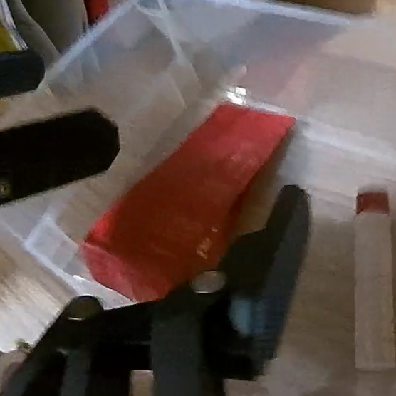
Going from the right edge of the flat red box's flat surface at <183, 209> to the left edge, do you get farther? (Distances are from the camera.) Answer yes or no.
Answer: Yes
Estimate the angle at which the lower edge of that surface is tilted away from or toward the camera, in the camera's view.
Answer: 44° toward the camera
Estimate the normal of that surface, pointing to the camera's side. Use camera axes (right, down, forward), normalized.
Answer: (-0.21, -0.69, -0.69)
